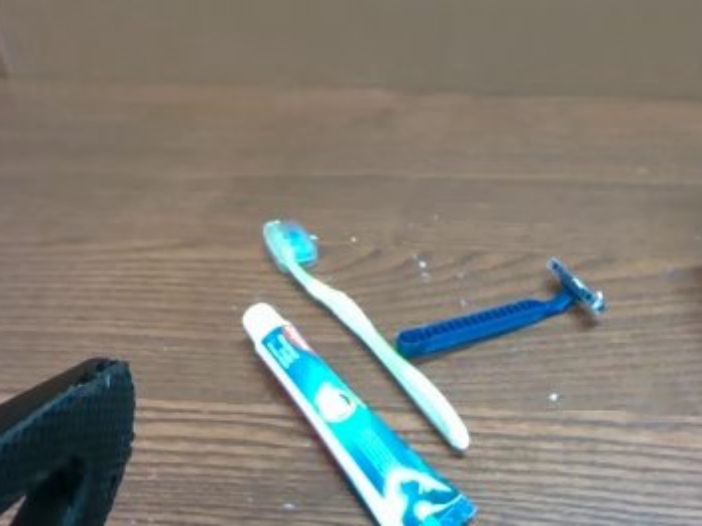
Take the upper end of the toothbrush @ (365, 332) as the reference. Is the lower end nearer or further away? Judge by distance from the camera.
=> nearer
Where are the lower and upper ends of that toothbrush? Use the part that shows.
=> (471, 443) and (264, 225)
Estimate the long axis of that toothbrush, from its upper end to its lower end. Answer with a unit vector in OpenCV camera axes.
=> x=0.53, y=0.50, z=-0.68
